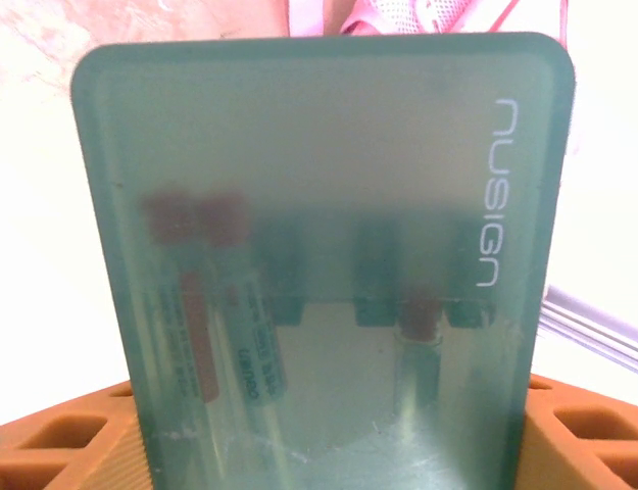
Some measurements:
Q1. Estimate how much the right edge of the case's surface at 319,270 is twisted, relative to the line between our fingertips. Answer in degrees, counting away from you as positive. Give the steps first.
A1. Normal (right, down, forward): (-0.04, 0.24, -0.97)
Line between the fingertips: (1.00, 0.01, -0.01)
Result: -1

